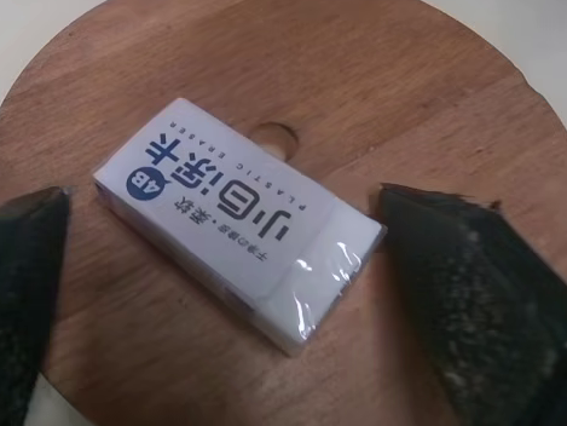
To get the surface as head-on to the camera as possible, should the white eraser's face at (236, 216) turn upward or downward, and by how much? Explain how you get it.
Normal (right, down, forward): (0.14, -0.43, -0.89)
Result: turn it down by 25°
